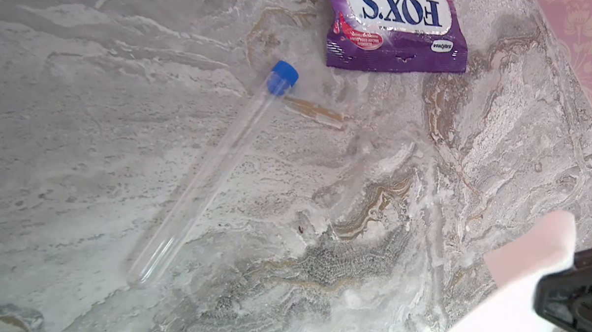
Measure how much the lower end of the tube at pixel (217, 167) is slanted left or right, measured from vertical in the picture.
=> 34 deg left
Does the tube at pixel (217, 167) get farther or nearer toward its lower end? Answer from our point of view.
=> Nearer
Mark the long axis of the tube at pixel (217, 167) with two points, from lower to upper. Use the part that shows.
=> (136, 287) and (288, 63)
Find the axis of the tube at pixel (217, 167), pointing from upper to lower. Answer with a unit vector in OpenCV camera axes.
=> [-0.49, 0.83, -0.27]
